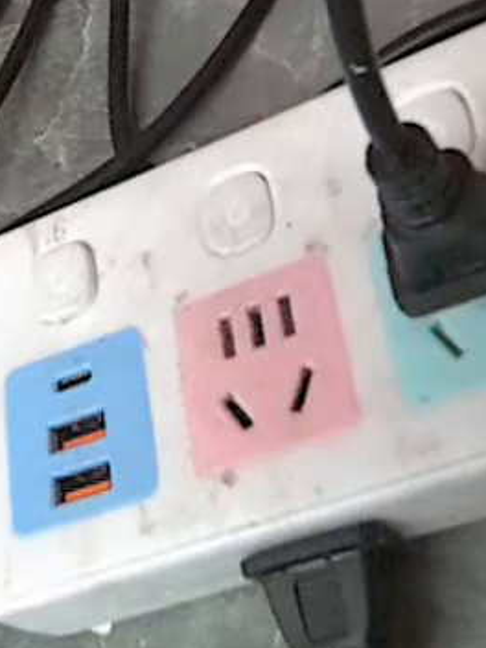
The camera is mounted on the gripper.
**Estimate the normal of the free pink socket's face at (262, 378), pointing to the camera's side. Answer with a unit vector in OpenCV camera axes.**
(-0.44, -0.31, -0.84)

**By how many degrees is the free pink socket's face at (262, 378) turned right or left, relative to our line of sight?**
Left by 26°

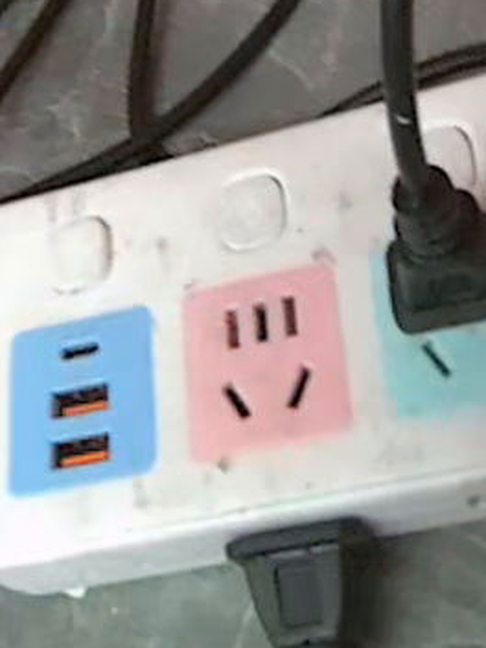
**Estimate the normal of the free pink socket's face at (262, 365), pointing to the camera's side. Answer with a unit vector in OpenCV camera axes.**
(-0.35, -0.32, -0.88)

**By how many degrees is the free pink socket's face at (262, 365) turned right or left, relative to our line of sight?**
Left by 21°

